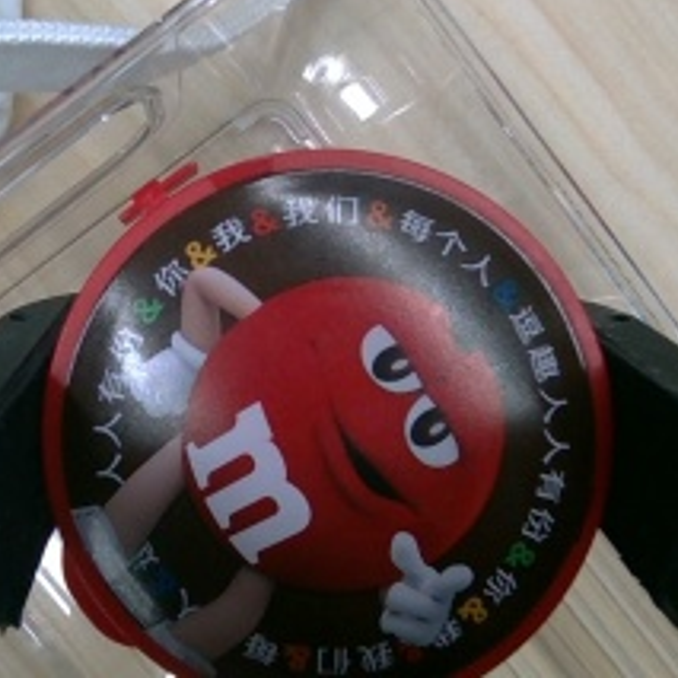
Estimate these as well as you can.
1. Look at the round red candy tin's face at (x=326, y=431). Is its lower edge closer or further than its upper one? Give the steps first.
Normal (right, down, forward): x=0.11, y=0.09, z=-0.99
Result: further
